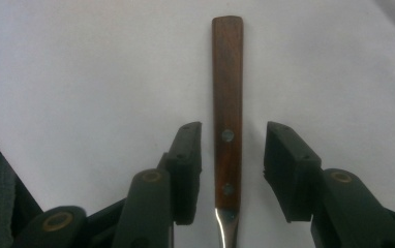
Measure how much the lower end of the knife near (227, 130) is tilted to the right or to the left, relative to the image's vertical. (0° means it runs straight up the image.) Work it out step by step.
Ends: lower (226, 247); upper (227, 16)
Result: 0 deg
